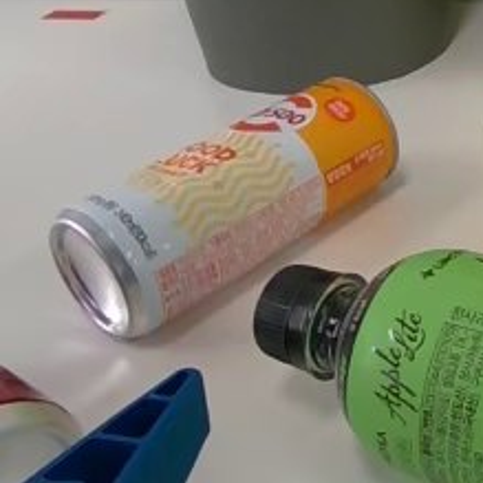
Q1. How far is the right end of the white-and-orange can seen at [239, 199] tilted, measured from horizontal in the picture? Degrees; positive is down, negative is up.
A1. -30

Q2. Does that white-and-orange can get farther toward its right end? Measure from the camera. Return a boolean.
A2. True

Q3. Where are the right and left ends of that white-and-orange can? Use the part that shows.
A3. [387, 112] and [74, 296]

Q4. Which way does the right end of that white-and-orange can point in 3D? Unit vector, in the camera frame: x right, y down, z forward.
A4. (0.75, -0.48, 0.46)

